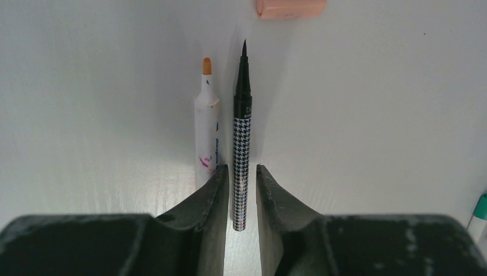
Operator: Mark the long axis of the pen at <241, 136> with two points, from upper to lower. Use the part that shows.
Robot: <244, 41> and <239, 230>
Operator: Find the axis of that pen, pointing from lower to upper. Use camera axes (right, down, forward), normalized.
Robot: (0.03, -0.90, -0.43)
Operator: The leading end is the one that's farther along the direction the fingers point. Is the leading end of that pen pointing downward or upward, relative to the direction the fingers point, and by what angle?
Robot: Up by 65°
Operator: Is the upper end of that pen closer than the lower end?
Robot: Yep
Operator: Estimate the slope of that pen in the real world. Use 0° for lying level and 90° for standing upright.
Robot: 3°
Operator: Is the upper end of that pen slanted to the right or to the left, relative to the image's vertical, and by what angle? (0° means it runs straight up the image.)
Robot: Right by 2°
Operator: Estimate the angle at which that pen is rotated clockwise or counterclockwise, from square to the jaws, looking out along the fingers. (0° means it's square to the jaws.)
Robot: CW by 2°
